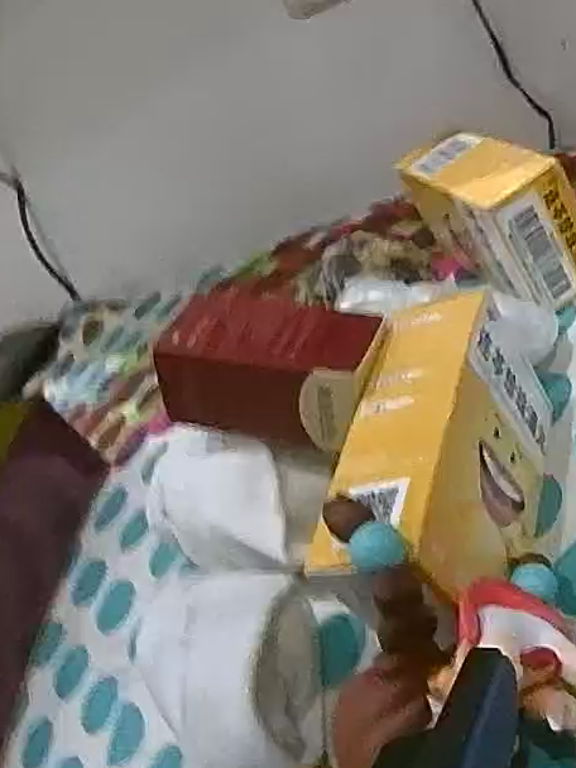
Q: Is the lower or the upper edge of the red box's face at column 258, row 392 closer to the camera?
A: Upper
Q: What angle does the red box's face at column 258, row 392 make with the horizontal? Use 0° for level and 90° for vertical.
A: 81 degrees
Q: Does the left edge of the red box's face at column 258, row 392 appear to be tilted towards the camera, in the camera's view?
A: No
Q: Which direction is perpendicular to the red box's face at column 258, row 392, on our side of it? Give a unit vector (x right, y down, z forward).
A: x=-0.38, y=0.58, z=-0.72
